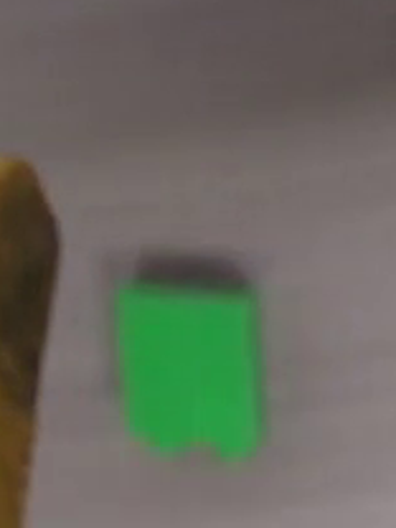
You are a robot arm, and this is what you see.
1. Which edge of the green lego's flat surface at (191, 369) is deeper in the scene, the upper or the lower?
lower
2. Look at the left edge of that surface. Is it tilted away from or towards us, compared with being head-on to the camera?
away
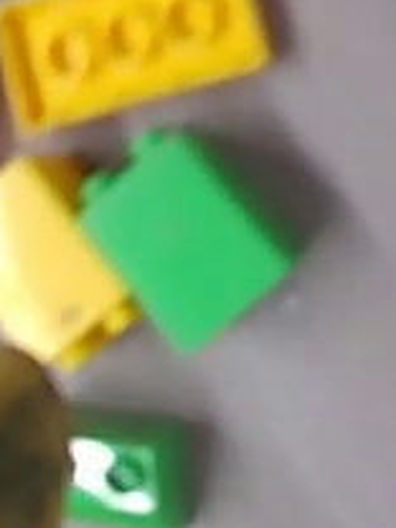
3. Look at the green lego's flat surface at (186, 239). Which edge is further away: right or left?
left
